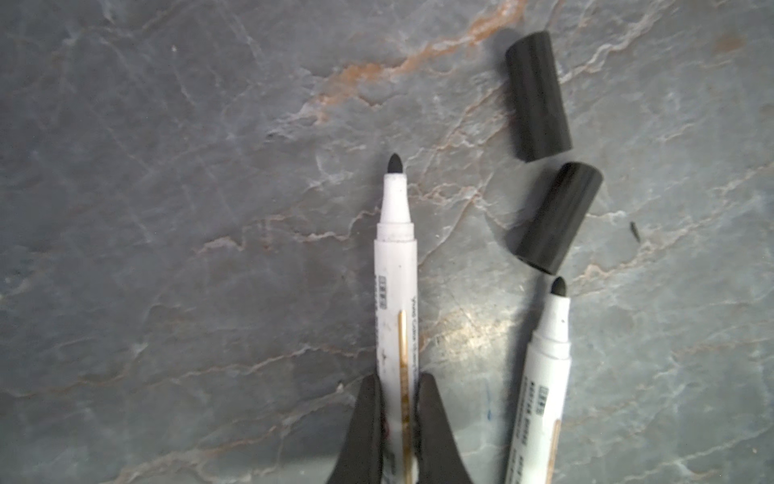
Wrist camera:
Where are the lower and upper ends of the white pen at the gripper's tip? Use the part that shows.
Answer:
(399, 483) and (394, 154)
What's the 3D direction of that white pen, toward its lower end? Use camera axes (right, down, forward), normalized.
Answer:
(0.02, 1.00, 0.04)
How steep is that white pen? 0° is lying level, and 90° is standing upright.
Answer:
5°.
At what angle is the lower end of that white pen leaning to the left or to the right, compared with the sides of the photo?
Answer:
1° to the right.
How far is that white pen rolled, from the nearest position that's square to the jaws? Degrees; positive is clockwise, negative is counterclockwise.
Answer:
-1
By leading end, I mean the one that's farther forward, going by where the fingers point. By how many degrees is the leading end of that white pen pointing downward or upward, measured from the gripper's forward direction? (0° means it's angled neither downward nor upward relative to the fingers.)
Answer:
65° upward.
